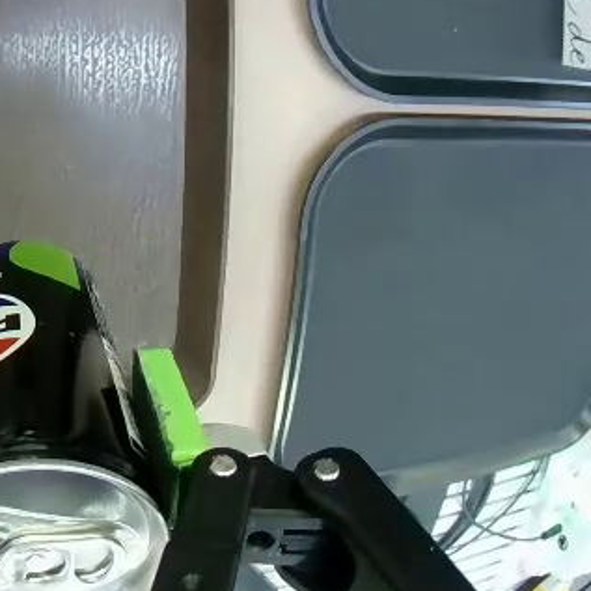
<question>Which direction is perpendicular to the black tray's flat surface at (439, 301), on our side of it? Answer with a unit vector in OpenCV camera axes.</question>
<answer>(0.37, 0.38, -0.85)</answer>
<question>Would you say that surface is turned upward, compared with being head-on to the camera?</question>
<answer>Nope</answer>
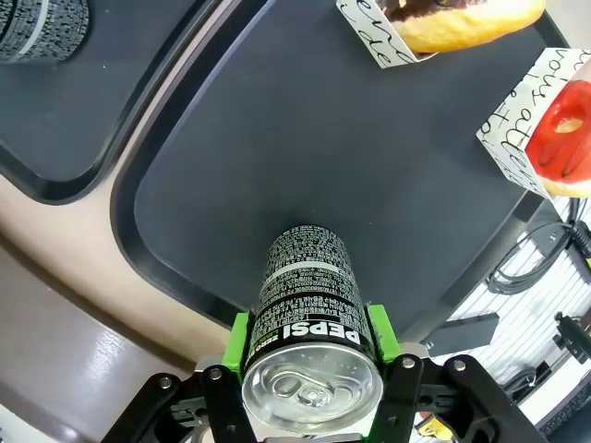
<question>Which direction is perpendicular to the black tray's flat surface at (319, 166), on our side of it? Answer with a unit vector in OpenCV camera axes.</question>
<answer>(0.08, 0.37, -0.92)</answer>
